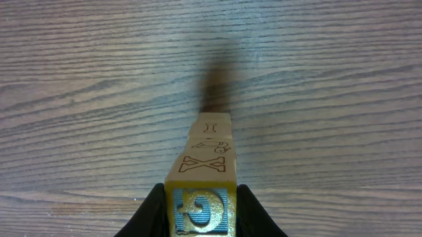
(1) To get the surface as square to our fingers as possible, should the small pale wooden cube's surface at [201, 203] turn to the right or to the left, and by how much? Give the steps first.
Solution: Normal (right, down, forward): [0.02, 0.01, -1.00]
Fingers: [0.00, -0.42, 0.91]
Result: turn it left by 1 degree
